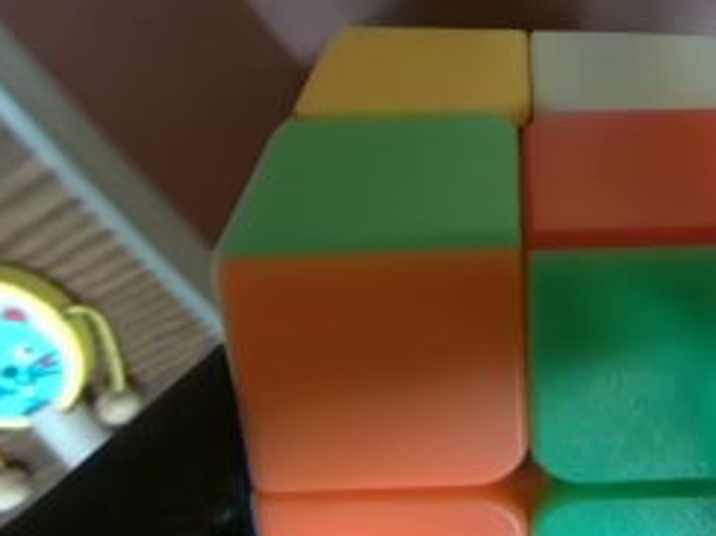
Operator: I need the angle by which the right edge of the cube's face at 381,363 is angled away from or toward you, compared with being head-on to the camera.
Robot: 7 degrees toward me
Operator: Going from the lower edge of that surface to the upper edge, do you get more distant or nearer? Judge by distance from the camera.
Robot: Nearer
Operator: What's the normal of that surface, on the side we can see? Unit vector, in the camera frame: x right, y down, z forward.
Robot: (-0.12, 0.54, -0.84)
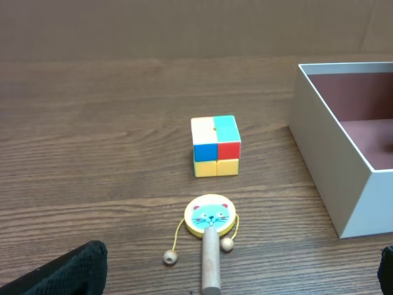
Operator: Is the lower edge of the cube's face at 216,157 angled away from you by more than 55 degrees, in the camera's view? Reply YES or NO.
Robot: NO
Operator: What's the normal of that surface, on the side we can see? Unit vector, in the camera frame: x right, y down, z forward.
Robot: (0.03, 0.65, -0.76)
